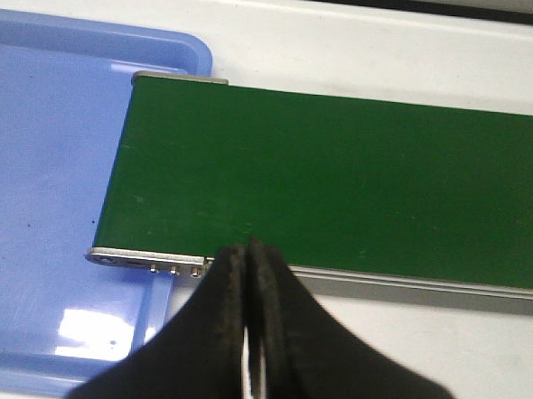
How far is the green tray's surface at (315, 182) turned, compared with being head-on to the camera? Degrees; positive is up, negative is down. 26
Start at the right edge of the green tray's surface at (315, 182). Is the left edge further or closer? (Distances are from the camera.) closer
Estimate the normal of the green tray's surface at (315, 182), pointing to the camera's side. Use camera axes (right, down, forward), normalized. x=0.10, y=-0.40, z=-0.91
